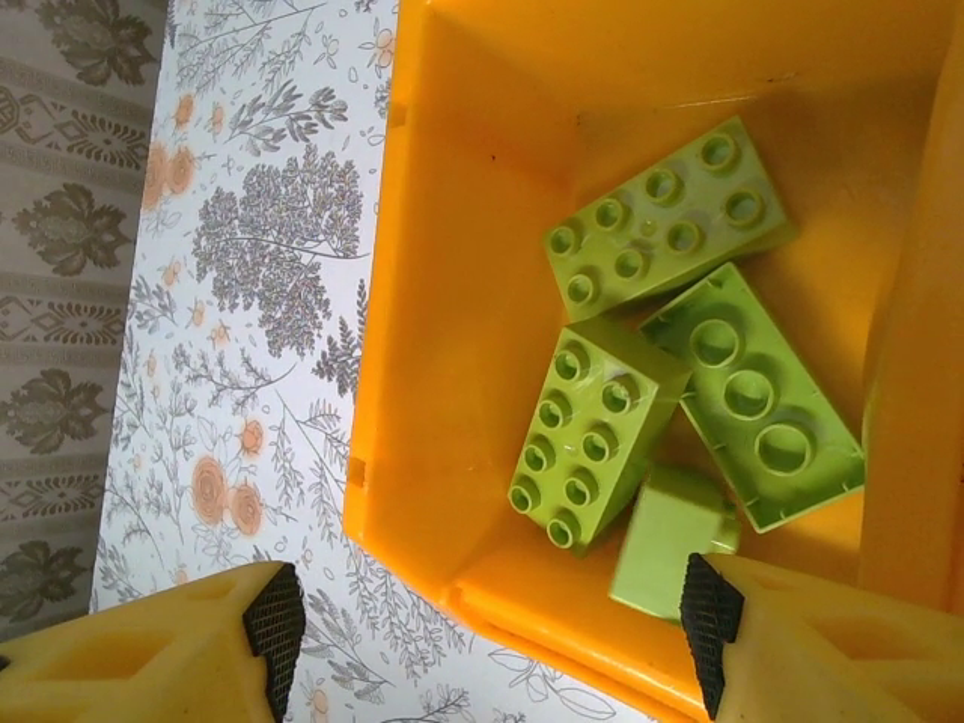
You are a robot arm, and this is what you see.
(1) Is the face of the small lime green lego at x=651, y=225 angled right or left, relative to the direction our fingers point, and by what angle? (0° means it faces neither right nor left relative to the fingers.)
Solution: left by 39°
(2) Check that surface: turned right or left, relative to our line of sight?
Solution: left
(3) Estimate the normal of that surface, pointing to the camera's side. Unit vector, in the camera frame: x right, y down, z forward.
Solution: (-0.59, -0.04, -0.81)
